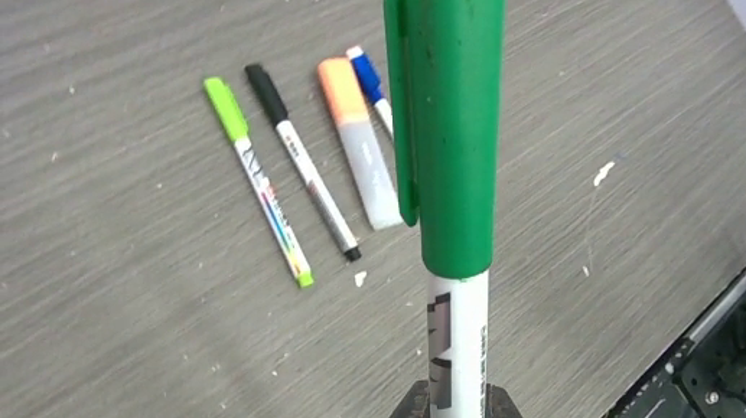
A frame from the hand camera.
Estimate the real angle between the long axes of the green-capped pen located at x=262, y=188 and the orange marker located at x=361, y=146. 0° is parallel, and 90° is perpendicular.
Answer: 5°
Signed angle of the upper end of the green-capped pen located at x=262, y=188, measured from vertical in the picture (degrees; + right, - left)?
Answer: -24
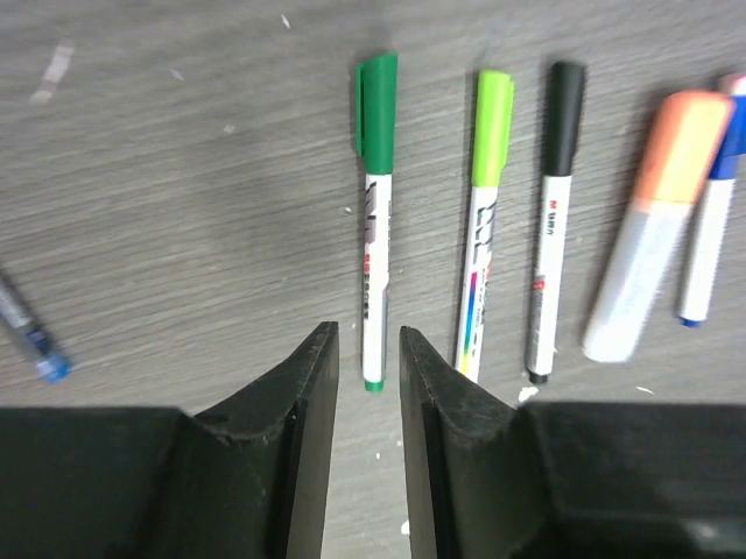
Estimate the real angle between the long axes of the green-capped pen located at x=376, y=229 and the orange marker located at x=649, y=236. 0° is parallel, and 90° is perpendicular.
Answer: 6°
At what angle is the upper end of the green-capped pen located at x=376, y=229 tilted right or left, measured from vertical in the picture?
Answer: 0°
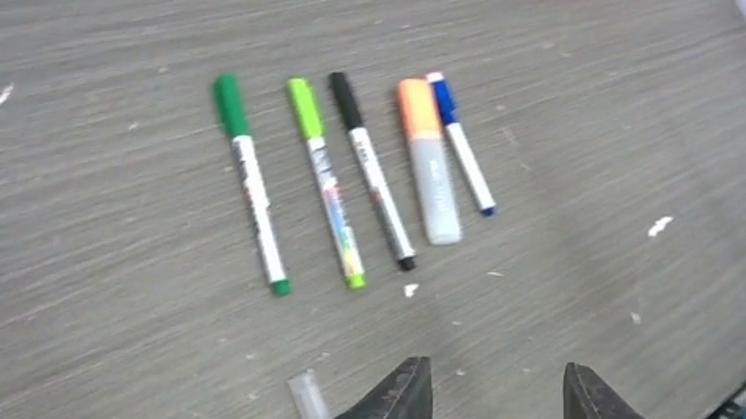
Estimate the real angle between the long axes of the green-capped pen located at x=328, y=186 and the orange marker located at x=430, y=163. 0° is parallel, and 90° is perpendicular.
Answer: 7°
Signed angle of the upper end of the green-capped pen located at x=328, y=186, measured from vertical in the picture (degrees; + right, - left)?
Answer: -17
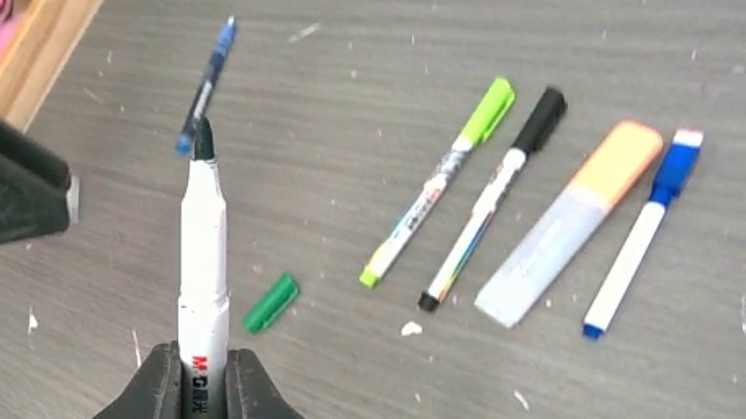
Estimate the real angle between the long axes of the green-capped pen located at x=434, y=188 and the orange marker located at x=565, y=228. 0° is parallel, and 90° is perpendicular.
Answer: 6°
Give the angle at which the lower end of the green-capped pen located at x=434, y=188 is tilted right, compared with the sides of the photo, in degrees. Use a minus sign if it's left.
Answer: -36
